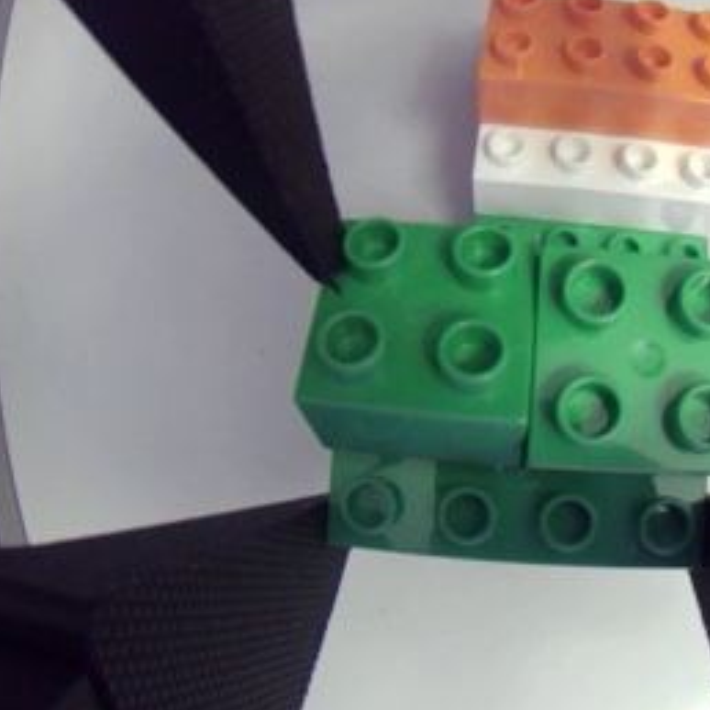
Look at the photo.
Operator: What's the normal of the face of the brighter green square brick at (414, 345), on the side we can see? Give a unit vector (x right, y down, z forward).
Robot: x=-0.23, y=-0.38, z=-0.90
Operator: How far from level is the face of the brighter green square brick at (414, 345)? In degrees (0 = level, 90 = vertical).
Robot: 8 deg
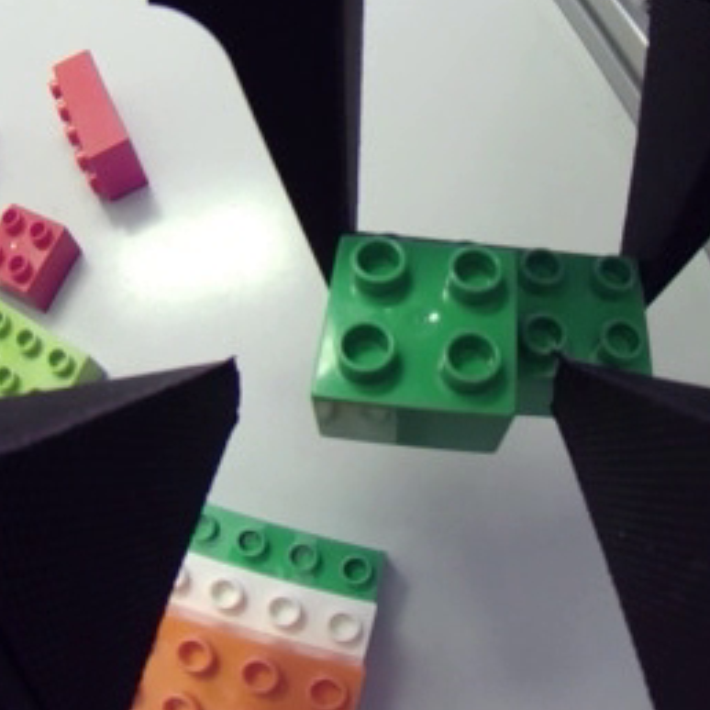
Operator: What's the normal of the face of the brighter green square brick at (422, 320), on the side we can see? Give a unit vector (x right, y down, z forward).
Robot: x=-0.01, y=-0.40, z=-0.92
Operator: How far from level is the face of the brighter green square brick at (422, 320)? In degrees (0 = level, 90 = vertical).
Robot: 5 deg
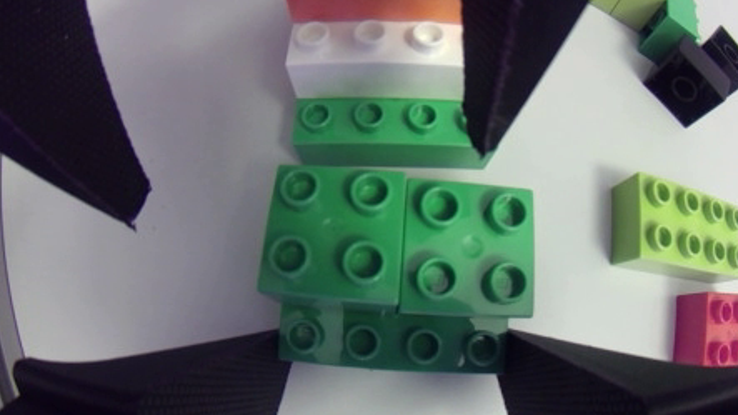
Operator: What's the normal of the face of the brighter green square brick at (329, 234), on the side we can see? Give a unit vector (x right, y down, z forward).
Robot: x=-0.11, y=-0.36, z=-0.93
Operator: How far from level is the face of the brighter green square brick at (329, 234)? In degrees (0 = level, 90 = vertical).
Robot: 7 deg
